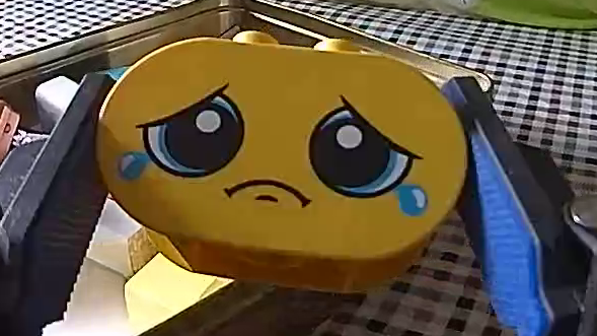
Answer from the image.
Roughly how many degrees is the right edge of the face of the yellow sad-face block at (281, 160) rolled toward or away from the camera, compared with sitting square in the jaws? toward by 1°
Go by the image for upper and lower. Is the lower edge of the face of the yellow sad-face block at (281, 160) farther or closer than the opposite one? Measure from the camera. closer
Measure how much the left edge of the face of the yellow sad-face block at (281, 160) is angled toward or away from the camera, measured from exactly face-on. 0°
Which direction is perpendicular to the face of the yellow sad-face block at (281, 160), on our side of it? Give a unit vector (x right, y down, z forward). (0.02, -0.34, -0.94)
